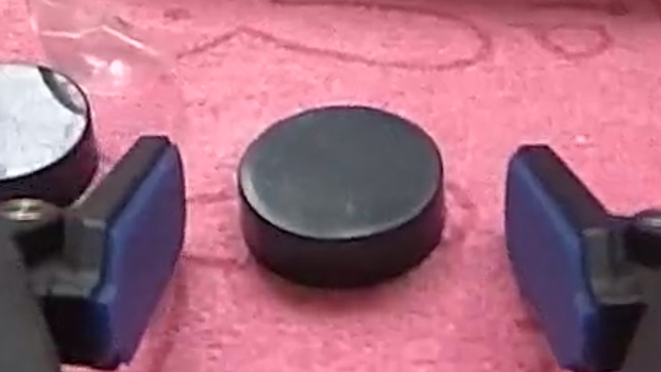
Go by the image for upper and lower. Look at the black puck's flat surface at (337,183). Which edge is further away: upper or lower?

Upper.

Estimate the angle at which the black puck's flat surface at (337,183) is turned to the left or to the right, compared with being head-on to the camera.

Left by 3°.

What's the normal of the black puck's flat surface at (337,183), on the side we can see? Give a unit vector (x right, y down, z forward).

(-0.04, -0.72, -0.69)

